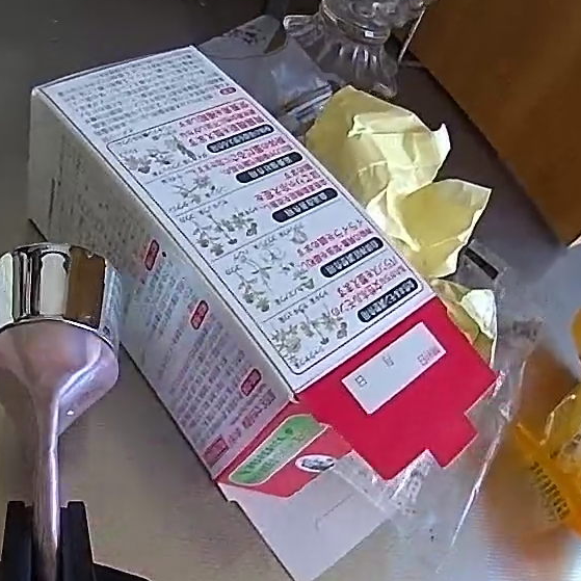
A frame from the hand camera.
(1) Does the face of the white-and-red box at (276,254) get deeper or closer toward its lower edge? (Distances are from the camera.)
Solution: closer
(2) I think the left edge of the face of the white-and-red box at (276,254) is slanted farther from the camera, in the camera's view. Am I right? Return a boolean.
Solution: false
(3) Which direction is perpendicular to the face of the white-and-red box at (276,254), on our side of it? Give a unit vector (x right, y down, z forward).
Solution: [0.35, -0.54, -0.76]
